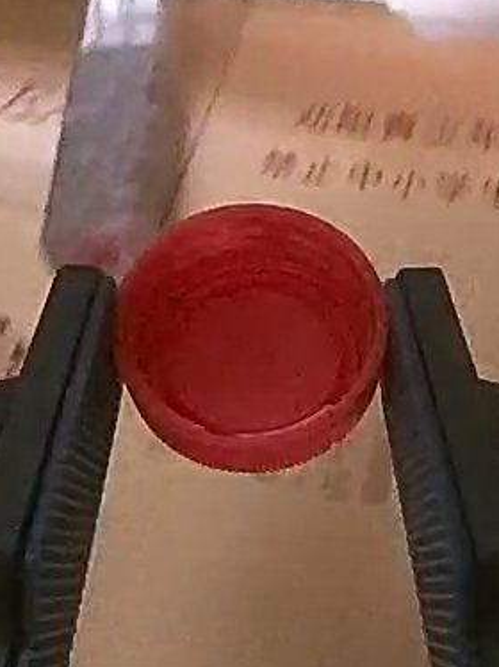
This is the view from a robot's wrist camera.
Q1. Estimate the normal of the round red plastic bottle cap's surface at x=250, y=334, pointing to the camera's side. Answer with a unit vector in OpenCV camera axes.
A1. x=-0.13, y=-0.33, z=-0.93

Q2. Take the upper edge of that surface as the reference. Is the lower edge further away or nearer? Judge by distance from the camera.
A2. nearer

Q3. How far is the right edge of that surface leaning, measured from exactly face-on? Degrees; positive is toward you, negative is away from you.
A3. 8

